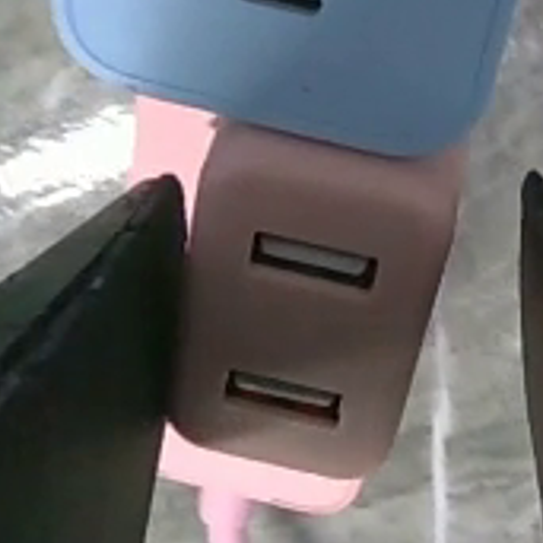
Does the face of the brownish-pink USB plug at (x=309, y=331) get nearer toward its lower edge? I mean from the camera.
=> nope
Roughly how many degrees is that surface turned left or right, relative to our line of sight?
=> left by 9°
